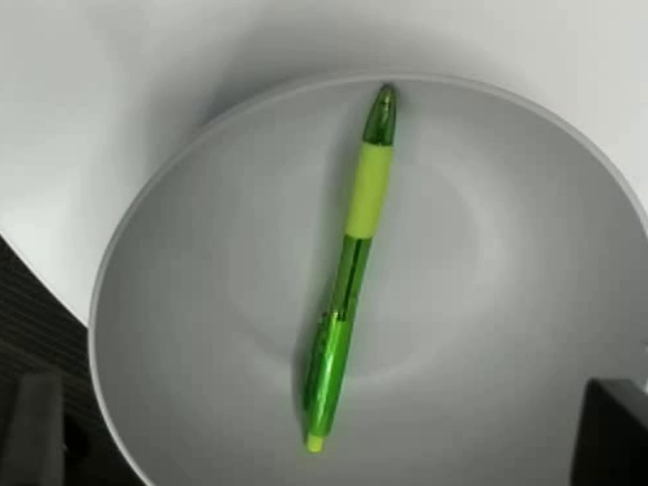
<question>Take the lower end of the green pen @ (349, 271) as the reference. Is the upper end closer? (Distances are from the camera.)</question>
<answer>Yes.</answer>
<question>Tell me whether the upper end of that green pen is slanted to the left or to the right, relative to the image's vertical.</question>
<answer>Right.</answer>
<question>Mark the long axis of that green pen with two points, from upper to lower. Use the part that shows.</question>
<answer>(392, 85) and (307, 451)</answer>
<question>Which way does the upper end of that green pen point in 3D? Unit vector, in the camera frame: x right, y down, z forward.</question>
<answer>[0.19, -0.90, -0.39]</answer>
